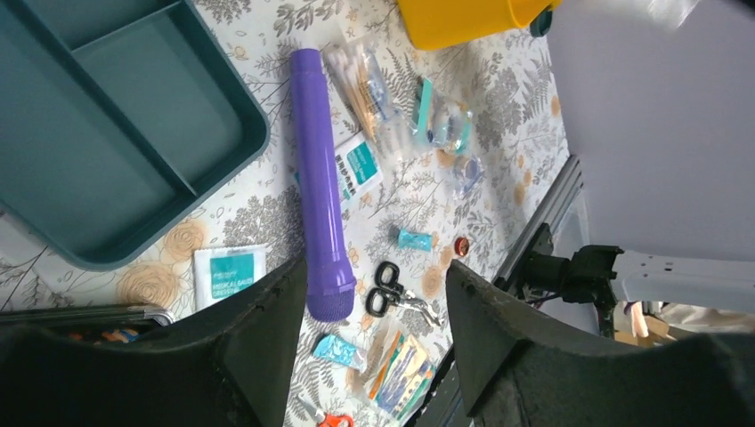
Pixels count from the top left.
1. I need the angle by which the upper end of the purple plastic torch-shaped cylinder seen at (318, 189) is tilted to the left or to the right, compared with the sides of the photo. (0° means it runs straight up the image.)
To the left by 6 deg
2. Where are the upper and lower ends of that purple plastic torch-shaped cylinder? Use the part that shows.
(303, 49) and (333, 321)
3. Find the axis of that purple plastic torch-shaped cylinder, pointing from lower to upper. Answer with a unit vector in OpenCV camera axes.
(-0.10, -0.99, -0.07)
